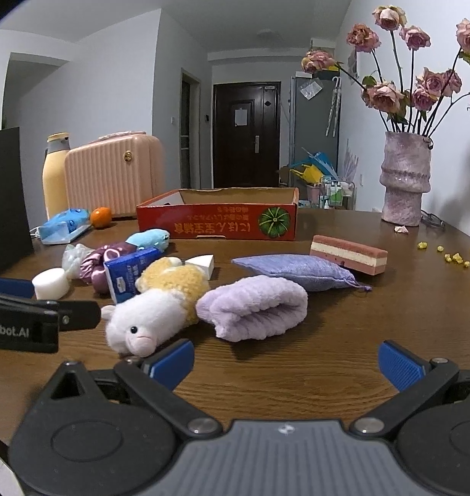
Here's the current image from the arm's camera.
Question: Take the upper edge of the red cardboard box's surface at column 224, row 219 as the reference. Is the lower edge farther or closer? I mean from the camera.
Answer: Farther.

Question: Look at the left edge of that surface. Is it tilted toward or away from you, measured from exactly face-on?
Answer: Away.

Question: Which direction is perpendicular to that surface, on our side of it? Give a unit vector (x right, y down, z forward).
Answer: x=-0.20, y=0.38, z=-0.90

